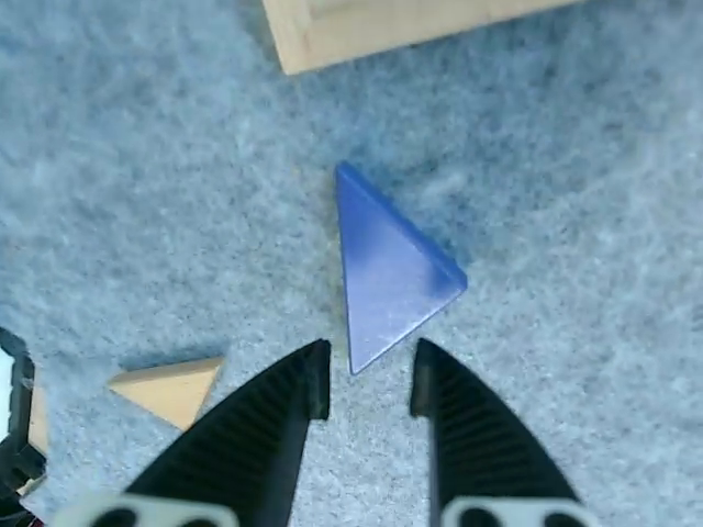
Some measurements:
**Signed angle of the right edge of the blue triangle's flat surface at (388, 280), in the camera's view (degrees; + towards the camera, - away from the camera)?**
8

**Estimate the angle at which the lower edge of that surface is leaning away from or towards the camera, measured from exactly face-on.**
24° away from the camera

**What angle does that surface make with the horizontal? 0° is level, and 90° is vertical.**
3°

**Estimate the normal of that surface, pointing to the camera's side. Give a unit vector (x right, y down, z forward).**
[-0.19, 0.37, -0.91]

